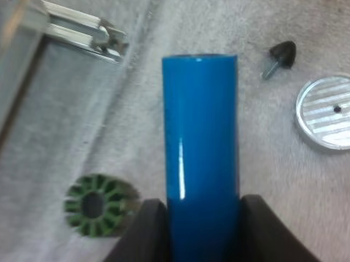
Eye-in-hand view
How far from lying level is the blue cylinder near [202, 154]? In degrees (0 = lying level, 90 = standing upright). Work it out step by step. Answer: Ends: lower [207, 261]; upper [198, 54]
Axis, upper to lower (right, down, forward): x=0.05, y=0.99, z=0.13
Up: x=-0.20, y=-0.17, z=-0.96
Result: 18 deg.
